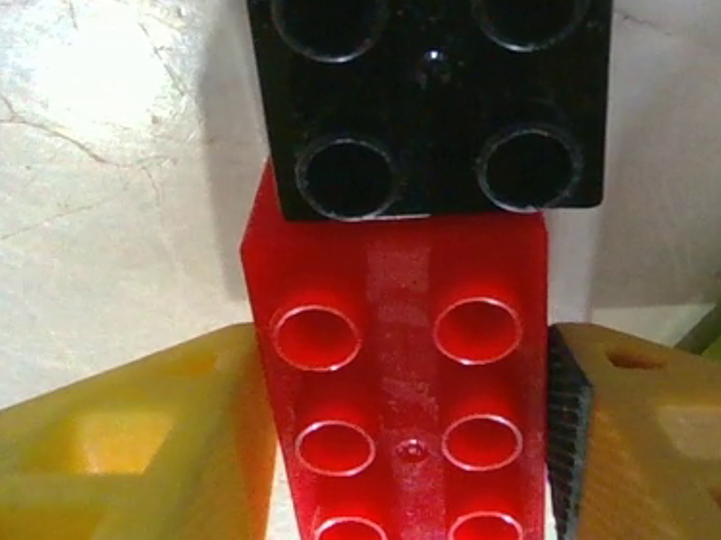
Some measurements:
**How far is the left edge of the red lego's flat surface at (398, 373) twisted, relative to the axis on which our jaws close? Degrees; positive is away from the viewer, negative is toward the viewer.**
1

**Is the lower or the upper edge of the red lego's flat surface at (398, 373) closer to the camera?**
The upper edge.

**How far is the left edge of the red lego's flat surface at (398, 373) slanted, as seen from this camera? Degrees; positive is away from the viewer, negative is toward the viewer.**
3

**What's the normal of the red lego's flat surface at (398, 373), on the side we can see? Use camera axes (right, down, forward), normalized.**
x=-0.07, y=0.62, z=-0.78

